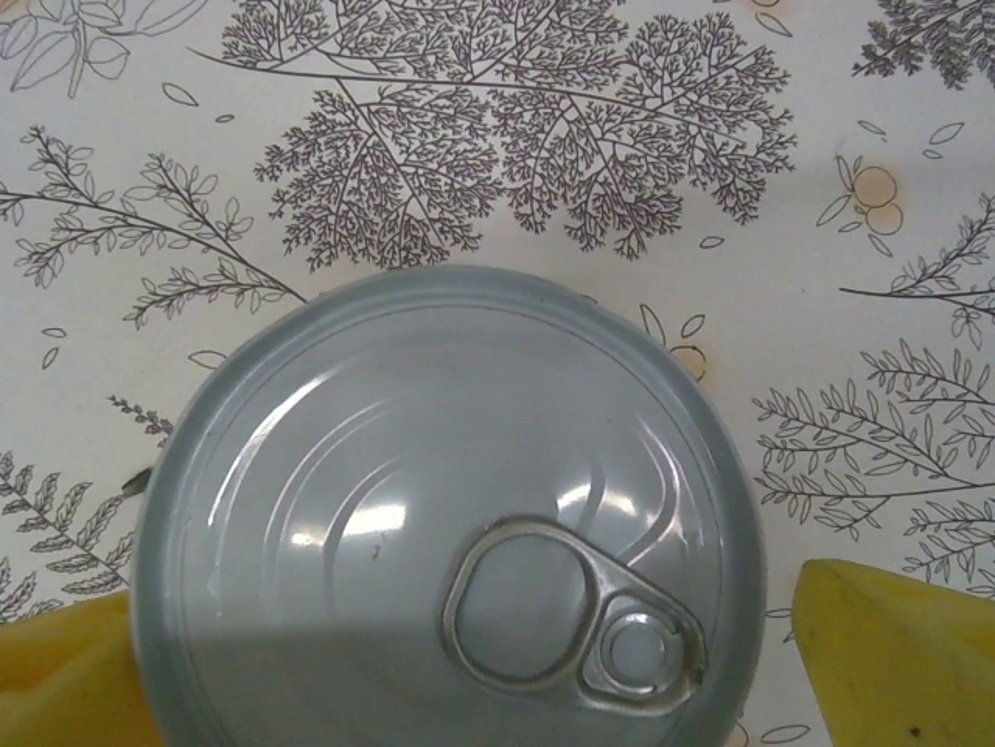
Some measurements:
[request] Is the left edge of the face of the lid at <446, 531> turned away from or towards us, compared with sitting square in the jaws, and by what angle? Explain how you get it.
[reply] Normal (right, down, forward): (0.05, -0.03, -1.00)
Line between the fingertips: (1.00, -0.02, -0.02)
Result: 4° towards
